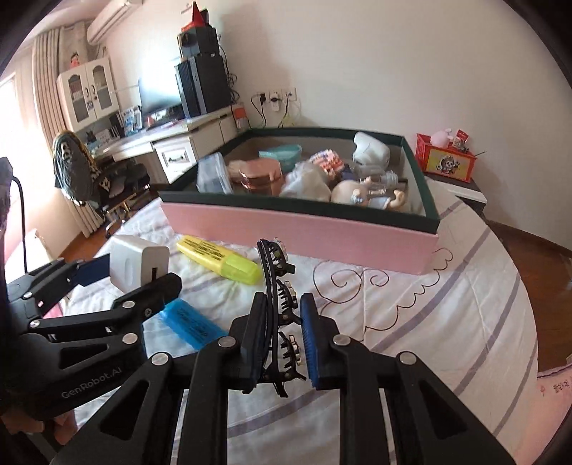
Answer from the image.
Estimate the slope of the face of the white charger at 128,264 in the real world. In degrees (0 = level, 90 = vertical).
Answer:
49 degrees.
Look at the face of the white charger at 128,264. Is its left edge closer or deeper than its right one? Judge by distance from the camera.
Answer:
Deeper.
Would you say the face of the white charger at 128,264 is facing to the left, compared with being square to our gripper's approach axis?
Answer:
Yes.
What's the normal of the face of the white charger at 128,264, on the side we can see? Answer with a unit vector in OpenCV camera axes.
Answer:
[-0.32, -0.01, -0.95]
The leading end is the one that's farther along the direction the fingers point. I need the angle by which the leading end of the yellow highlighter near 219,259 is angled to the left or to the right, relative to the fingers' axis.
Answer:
Left by 59 degrees.
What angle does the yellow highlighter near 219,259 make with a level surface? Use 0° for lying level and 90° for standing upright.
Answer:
0 degrees.
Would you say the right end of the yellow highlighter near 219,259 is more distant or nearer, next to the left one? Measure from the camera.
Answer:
Nearer.
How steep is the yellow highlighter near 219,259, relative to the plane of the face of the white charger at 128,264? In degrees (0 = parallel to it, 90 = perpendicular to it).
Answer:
8 degrees.
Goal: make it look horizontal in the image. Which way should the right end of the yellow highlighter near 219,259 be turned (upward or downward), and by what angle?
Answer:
Turn it up by 25 degrees.
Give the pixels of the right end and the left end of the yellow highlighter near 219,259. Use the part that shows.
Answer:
260,278 and 178,239
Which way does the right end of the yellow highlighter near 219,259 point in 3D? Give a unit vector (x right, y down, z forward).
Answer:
[0.86, 0.26, -0.45]
